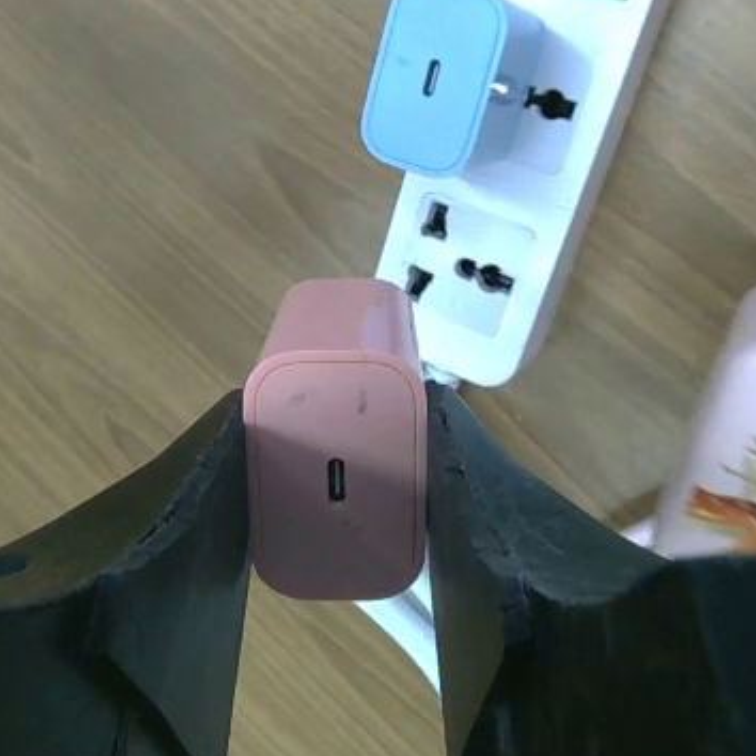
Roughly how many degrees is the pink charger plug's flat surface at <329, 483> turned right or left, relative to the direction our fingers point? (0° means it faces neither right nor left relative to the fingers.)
3° left

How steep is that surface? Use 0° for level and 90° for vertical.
21°

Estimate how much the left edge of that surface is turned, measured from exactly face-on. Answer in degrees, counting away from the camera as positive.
6

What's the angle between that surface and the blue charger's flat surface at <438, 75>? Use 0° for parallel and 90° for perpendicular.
20°

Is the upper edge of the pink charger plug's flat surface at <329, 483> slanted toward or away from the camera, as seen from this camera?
toward

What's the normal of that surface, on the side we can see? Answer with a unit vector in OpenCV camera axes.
[-0.04, 0.32, -0.95]

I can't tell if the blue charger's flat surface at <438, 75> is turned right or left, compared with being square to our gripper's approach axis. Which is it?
left

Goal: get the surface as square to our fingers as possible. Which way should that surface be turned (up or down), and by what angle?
turn it 37° down

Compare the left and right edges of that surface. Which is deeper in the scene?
left

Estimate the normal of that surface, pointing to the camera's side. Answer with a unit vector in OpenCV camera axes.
[-0.38, 0.30, -0.87]

